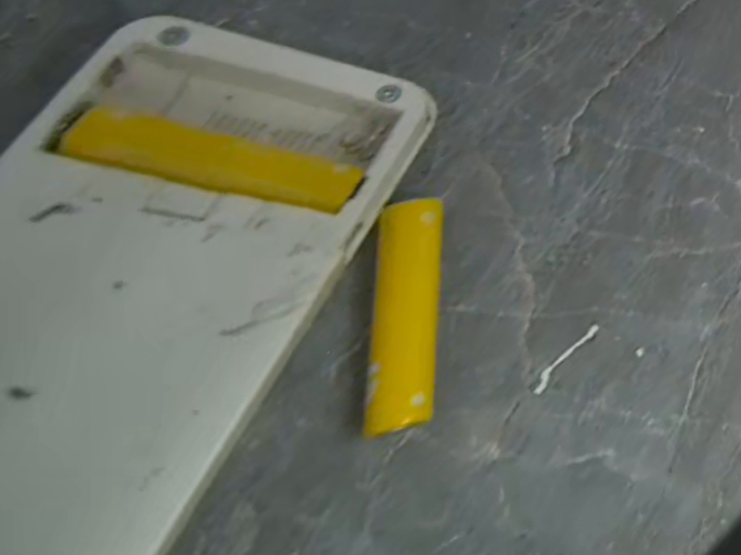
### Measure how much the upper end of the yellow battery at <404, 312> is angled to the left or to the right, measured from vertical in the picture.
right by 4 deg

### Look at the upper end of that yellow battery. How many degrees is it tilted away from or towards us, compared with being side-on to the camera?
away by 10 deg

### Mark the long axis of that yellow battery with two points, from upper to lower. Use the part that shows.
<413, 200> and <395, 431>

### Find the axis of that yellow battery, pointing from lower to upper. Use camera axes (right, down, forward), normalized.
[-0.05, -0.98, 0.20]

